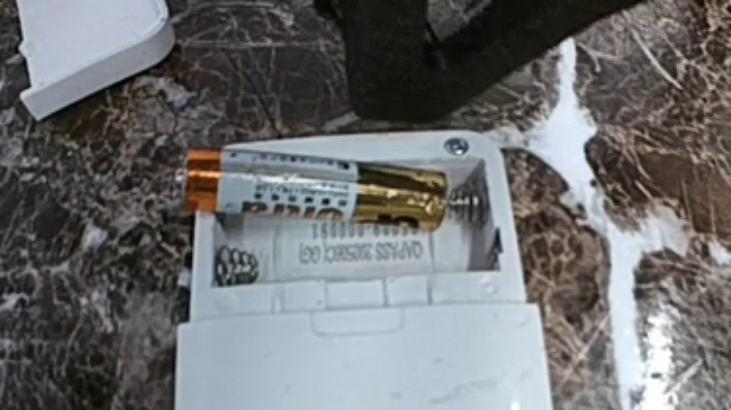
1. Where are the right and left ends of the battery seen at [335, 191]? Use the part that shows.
[485, 212] and [185, 177]
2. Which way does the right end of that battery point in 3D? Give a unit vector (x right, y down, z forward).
(0.98, 0.13, 0.15)
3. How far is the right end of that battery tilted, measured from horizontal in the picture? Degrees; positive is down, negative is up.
7
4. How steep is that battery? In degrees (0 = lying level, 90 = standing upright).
14°
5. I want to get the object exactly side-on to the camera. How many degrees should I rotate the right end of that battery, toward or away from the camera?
Turn it 6° toward the camera
